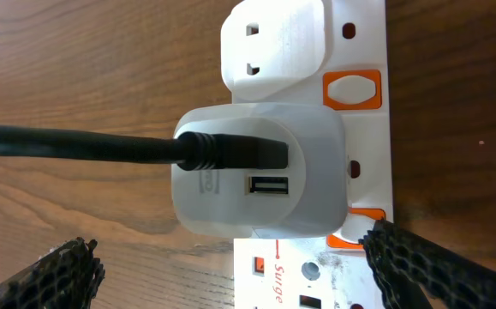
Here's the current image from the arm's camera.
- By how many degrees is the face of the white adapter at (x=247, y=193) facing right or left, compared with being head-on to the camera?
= left by 24°
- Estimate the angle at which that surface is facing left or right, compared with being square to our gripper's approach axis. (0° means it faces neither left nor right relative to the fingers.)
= left by 30°
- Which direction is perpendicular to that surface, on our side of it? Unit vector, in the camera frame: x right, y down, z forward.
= [-0.39, 0.05, -0.92]
